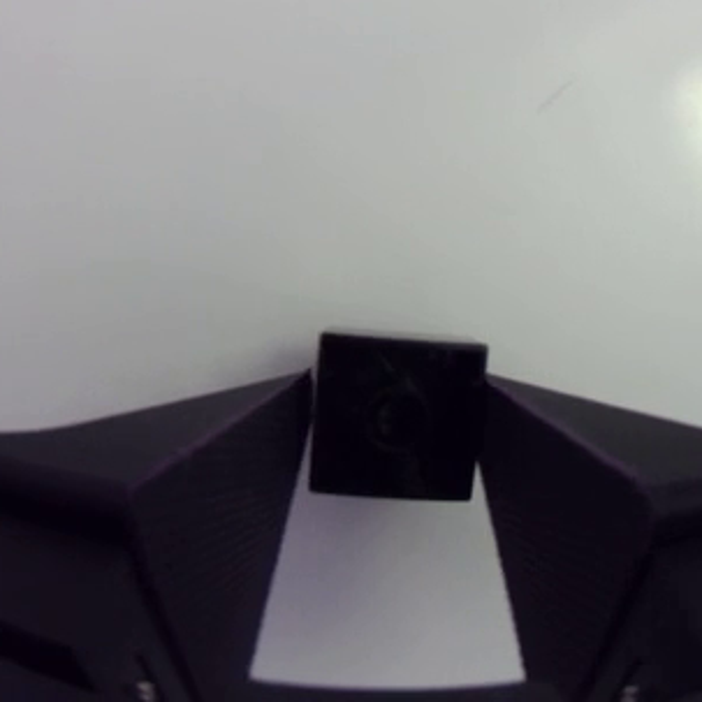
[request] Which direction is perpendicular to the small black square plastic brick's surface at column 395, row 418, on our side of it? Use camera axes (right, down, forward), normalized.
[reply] [-0.11, 0.18, -0.98]
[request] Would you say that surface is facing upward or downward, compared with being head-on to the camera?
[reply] down
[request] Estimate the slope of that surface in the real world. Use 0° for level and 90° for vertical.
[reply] 6°
